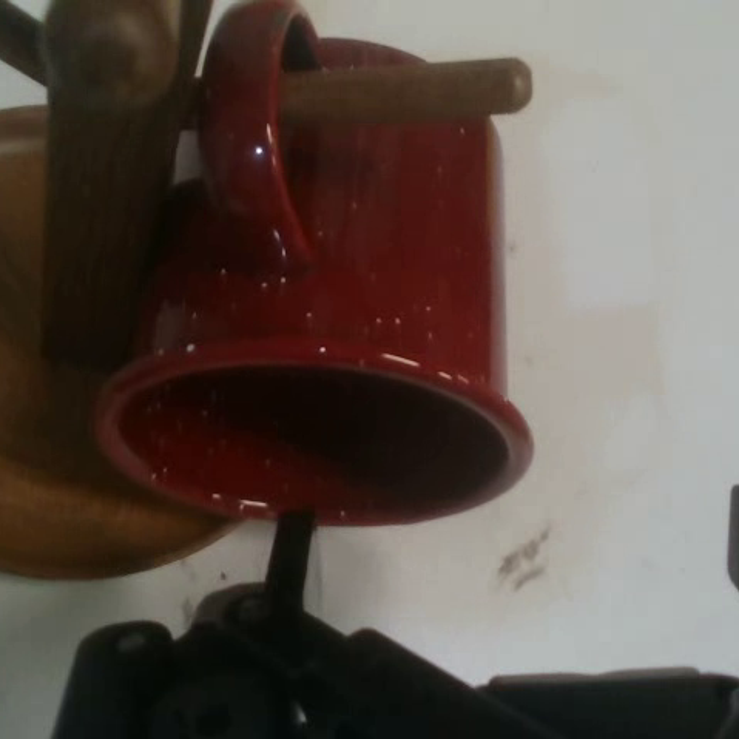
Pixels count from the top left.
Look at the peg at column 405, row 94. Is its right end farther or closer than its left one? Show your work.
Ends: right column 532, row 85; left column 280, row 103
Axis, left to right (right, down, forward): (0.98, -0.01, -0.19)
Result: Closer.
